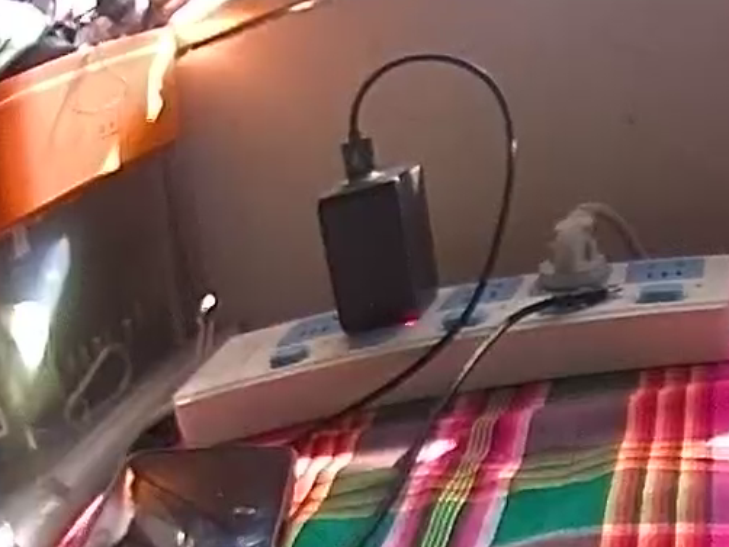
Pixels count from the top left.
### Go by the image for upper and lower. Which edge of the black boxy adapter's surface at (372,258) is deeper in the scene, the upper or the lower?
Lower.

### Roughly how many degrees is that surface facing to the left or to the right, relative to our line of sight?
13° left.

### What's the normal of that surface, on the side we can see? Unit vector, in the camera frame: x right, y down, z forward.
x=-0.22, y=0.32, z=-0.92

